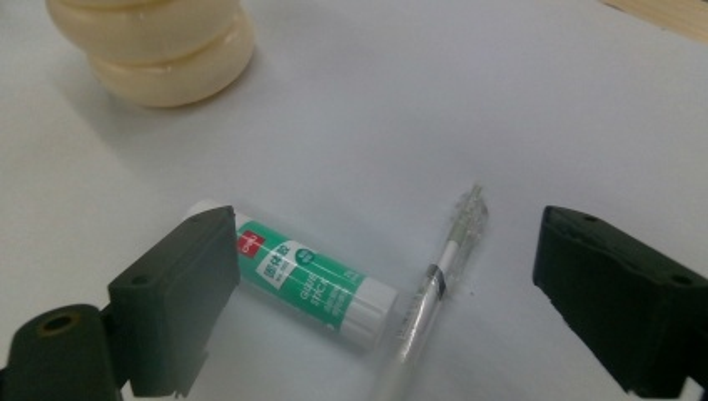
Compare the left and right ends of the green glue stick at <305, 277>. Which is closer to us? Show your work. Ends: right <385, 326>; left <224, 228>
Axis, left to right (right, down, forward): x=0.86, y=0.45, z=-0.26
Result: The right end
